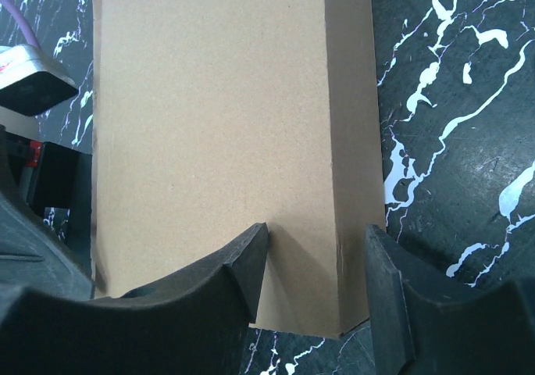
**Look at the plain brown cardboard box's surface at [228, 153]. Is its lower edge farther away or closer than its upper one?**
Closer

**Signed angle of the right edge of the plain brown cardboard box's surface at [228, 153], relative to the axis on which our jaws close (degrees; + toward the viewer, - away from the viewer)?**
30

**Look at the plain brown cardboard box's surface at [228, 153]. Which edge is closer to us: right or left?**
Right

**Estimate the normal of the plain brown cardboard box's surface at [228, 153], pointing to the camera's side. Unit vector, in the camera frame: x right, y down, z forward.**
(-0.65, -0.08, -0.76)

